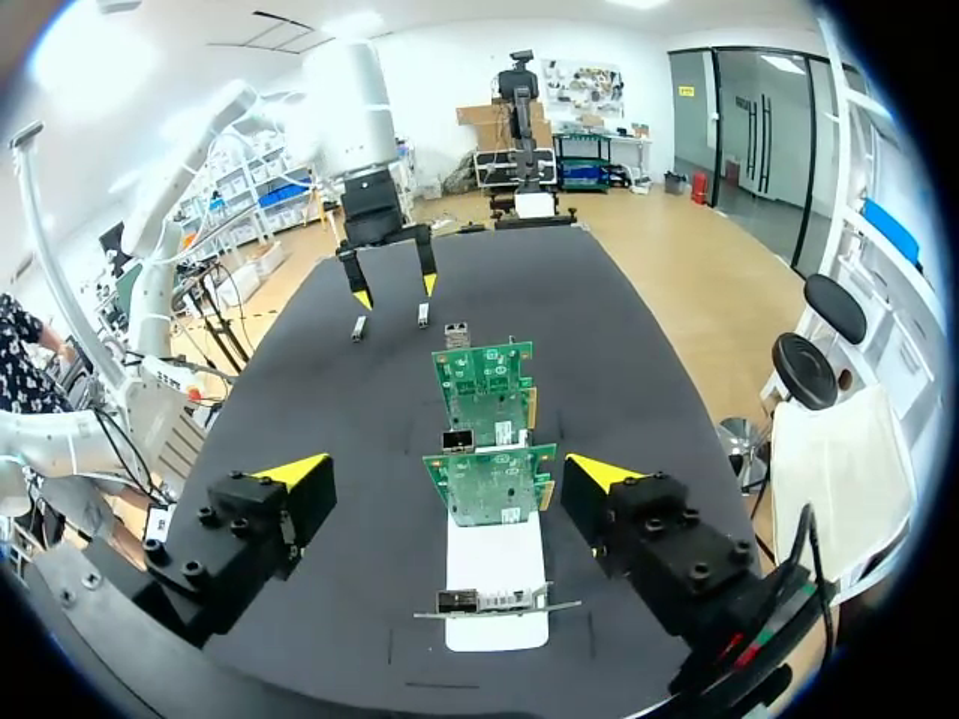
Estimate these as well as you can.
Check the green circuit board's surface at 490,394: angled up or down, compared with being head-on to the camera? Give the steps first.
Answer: Normal (right, down, forward): x=0.08, y=0.69, z=-0.72
Result: Down.
